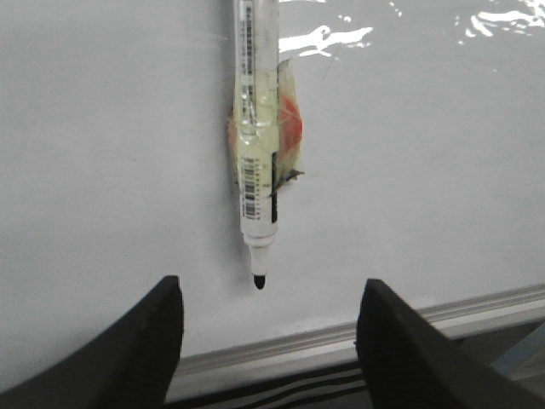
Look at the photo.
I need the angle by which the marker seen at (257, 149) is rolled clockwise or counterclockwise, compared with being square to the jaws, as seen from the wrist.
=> counterclockwise by 2 deg
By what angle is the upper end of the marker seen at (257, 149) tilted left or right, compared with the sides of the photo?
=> 0 deg
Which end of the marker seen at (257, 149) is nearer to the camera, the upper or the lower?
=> upper
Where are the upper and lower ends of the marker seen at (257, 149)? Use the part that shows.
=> (256, 0) and (257, 289)
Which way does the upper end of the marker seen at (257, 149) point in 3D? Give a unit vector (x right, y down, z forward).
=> x=0.01, y=-0.96, z=-0.29
